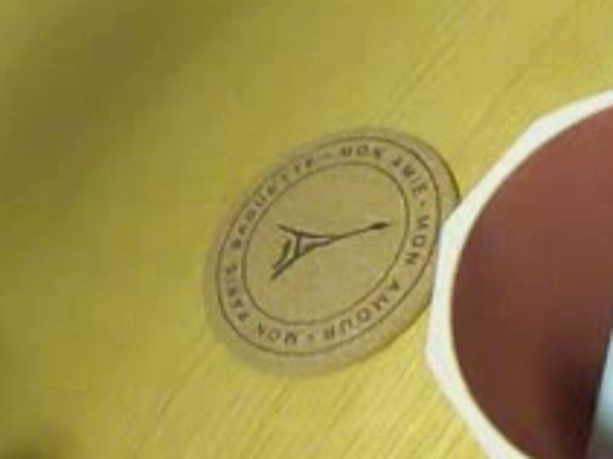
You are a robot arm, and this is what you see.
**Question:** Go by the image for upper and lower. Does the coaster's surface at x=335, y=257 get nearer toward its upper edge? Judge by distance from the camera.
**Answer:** No.

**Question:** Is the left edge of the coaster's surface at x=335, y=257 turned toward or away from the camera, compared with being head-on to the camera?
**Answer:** Away.

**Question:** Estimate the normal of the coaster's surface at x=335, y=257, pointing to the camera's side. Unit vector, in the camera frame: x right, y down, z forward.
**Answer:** (-0.53, -0.50, -0.68)

